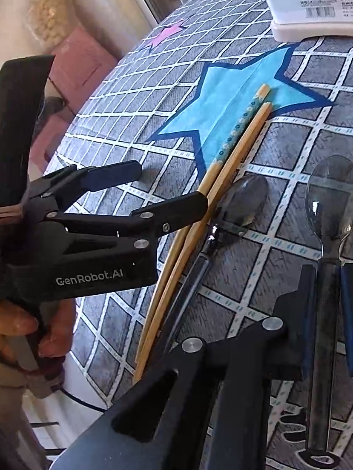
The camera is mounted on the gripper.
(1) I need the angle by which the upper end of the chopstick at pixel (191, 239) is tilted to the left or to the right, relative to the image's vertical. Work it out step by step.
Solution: Ends: upper (272, 105); lower (135, 383)
Result: right by 26°
